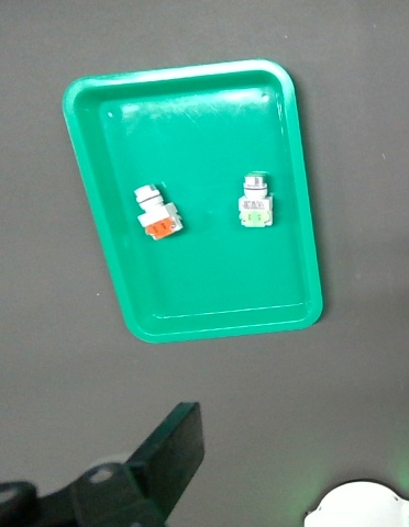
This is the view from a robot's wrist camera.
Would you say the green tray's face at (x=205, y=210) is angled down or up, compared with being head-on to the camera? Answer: down
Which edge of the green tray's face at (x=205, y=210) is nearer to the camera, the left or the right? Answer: right
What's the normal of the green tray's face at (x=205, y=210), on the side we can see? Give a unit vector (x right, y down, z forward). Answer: [-0.30, 0.30, -0.91]
